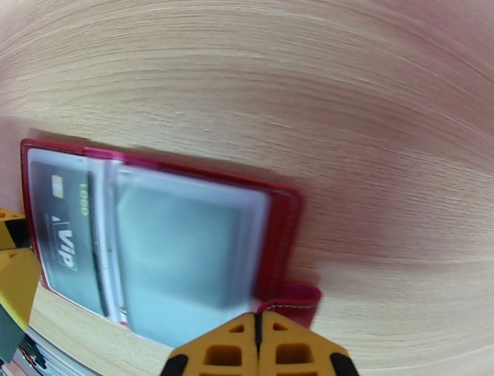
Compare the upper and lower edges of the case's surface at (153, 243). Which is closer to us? Upper.
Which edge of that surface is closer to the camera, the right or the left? Right.
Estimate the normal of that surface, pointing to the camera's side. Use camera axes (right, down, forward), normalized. x=-0.12, y=0.22, z=-0.97
